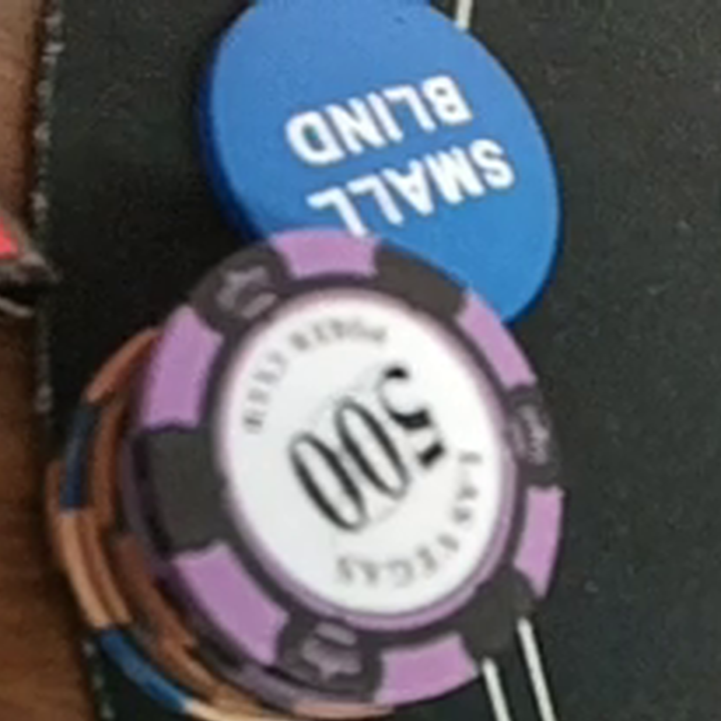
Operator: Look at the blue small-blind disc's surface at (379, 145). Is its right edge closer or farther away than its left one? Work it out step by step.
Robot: Normal (right, down, forward): [0.54, -0.31, -0.78]
Result: farther away
